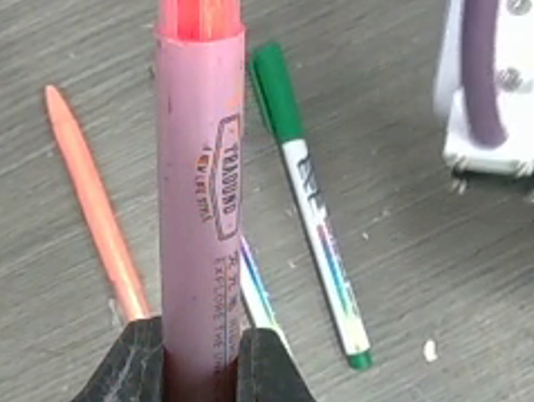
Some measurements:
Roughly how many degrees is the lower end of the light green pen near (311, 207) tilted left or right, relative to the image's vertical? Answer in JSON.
{"direction": "right", "degrees": 17}
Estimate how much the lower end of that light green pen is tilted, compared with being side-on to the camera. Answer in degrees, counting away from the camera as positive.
0
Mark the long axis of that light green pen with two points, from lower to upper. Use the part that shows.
(361, 369) and (260, 46)
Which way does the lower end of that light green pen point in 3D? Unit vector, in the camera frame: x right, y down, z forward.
x=0.30, y=0.95, z=-0.02
